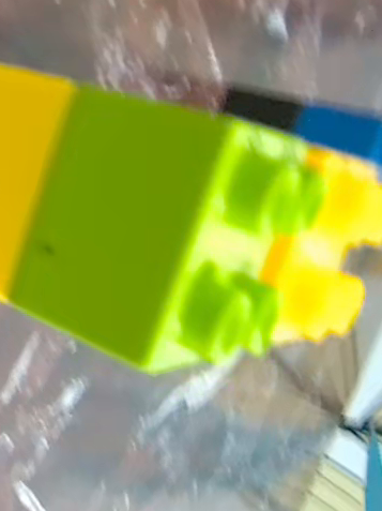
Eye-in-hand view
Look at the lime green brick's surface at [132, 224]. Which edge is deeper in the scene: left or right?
left

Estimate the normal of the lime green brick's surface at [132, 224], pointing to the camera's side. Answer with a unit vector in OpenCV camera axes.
[-0.30, 0.01, -0.95]

